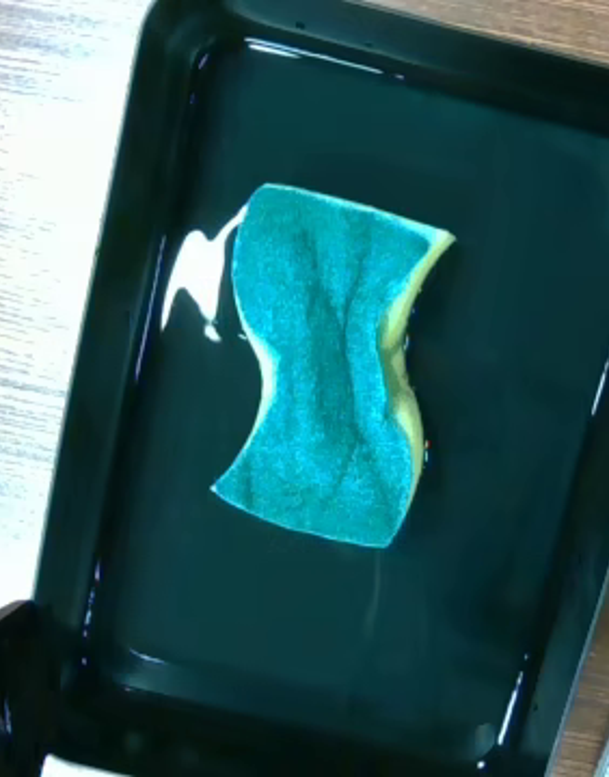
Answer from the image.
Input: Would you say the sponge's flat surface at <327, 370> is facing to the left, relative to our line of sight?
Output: Yep
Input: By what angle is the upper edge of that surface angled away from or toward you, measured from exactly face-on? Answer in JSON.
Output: {"direction": "toward", "degrees": 6}
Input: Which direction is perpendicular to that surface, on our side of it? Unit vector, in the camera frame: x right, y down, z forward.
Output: x=-0.18, y=0.13, z=-0.98
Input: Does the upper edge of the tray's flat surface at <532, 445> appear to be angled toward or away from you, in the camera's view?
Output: Toward
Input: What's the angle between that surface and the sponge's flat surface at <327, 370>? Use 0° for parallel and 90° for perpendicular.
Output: 2 deg
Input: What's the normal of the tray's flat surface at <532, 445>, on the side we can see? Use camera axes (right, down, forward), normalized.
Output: x=-0.15, y=0.12, z=-0.98
